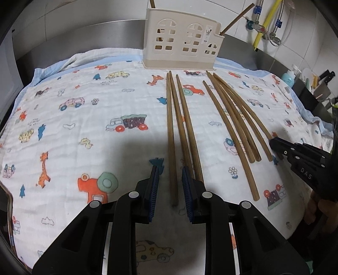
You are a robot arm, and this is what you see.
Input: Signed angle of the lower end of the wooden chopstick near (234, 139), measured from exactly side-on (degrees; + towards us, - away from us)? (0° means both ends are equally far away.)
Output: 32
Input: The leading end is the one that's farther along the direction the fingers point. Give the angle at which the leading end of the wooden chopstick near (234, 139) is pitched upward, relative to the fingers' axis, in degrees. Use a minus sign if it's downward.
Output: 40
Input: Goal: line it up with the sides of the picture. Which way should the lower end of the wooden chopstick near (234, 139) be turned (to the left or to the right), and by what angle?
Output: turn it 24 degrees left
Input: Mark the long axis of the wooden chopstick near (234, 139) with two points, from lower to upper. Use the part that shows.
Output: (257, 200) and (203, 81)
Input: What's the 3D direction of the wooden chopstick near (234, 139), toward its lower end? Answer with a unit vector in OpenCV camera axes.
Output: (0.14, 0.81, -0.56)
